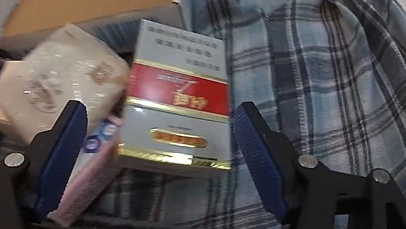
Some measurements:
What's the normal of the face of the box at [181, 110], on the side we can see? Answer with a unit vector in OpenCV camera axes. [0.37, -0.43, -0.82]
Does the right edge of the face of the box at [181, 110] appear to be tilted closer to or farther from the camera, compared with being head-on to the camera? Farther from the camera.
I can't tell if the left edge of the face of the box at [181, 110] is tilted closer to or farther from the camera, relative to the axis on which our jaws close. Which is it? Closer to the camera.
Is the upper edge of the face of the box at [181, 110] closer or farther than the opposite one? Farther.
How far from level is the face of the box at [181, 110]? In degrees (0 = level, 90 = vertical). 29°.
